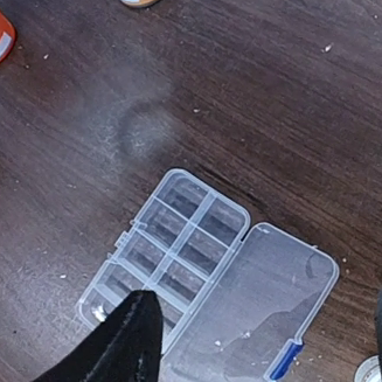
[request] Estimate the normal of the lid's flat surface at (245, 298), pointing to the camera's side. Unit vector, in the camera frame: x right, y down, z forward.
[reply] x=-0.22, y=-0.20, z=-0.96
